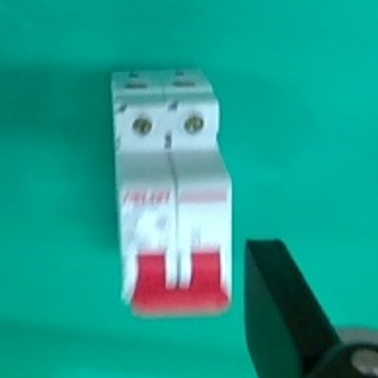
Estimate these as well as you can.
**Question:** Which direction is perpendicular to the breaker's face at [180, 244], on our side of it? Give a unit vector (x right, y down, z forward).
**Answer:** [0.11, 0.38, -0.92]

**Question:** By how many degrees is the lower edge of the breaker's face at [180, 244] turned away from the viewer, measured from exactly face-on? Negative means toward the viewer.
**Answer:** 26

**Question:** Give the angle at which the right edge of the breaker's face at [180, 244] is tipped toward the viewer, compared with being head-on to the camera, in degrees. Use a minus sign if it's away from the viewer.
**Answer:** -6

